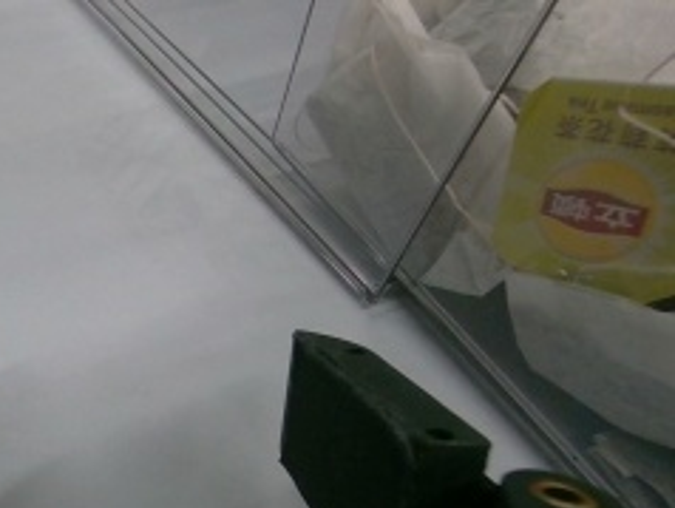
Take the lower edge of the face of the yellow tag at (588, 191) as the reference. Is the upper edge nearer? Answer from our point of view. Yes.
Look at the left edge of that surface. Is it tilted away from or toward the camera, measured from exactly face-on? Away from the camera.
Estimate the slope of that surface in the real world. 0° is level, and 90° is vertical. 85 deg.
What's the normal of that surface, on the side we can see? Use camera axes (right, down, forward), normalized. [-0.69, 0.25, -0.68]
